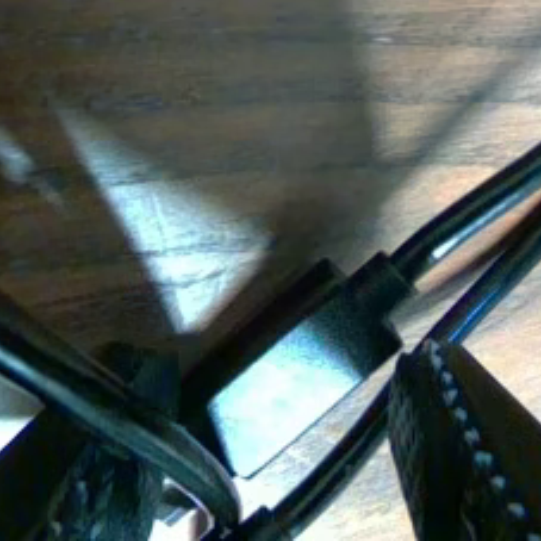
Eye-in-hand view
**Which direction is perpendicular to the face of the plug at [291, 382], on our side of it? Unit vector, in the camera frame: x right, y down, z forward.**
(0.30, 0.48, -0.83)

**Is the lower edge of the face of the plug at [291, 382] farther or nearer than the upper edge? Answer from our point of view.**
farther

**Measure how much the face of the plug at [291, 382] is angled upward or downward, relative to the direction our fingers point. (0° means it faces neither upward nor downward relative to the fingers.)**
up by 8 degrees

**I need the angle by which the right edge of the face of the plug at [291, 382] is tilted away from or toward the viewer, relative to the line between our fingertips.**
away by 18 degrees

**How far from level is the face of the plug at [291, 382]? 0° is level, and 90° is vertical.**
12 degrees

